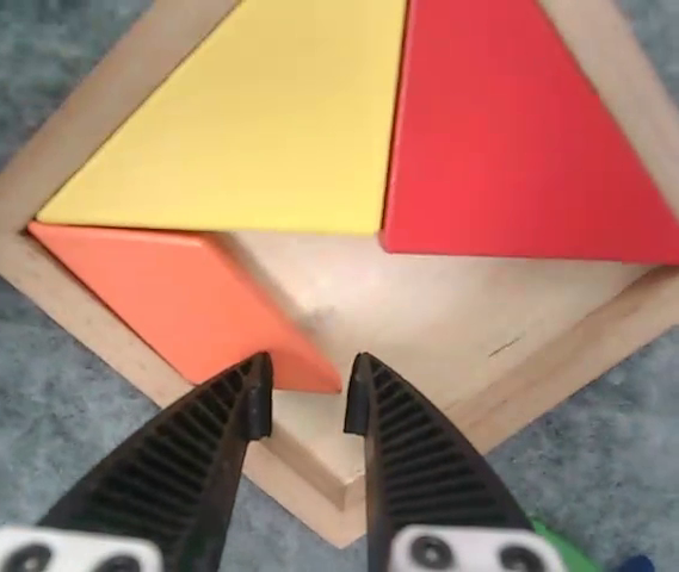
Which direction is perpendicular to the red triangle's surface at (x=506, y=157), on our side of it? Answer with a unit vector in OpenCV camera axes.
x=0.10, y=0.36, z=-0.93

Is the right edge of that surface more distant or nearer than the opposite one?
More distant

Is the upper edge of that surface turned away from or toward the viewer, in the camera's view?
Toward

